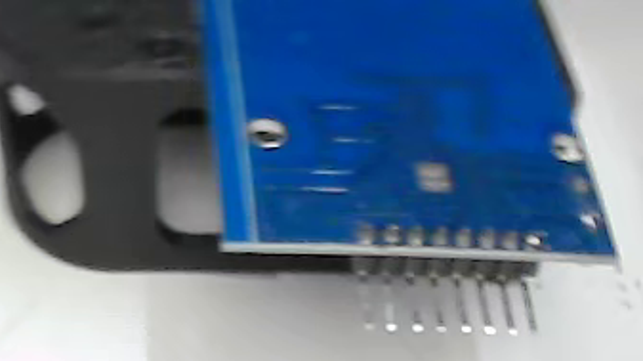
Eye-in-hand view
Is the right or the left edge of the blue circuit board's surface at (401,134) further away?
the right edge
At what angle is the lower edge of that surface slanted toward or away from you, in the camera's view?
toward me by 45°
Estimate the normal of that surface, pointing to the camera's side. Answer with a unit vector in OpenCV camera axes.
[0.09, -0.67, -0.74]
